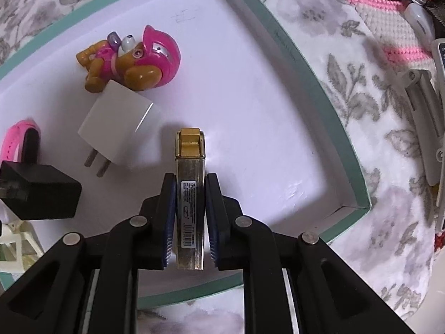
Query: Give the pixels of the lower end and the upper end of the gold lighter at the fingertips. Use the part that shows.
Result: column 191, row 269 and column 188, row 128
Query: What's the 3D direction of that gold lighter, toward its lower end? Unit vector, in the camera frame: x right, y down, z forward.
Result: (0.04, 1.00, 0.00)
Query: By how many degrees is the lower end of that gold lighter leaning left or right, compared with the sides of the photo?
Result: Right by 1°.
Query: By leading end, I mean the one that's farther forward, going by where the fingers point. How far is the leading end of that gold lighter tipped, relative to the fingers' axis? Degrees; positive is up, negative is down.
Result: 63
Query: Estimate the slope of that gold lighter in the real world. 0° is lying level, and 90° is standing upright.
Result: 4°.
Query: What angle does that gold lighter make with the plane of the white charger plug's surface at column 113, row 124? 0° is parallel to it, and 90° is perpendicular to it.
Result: 2°.
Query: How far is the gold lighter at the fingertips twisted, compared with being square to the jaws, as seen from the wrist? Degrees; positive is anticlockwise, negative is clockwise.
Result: 2
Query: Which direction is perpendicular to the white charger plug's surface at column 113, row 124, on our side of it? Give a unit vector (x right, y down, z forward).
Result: (0.02, -0.05, -1.00)
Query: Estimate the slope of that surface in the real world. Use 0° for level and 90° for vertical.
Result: 2°.
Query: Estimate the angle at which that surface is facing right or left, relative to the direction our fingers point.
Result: Left by 9°.
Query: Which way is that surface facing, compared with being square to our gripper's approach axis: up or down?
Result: Up.
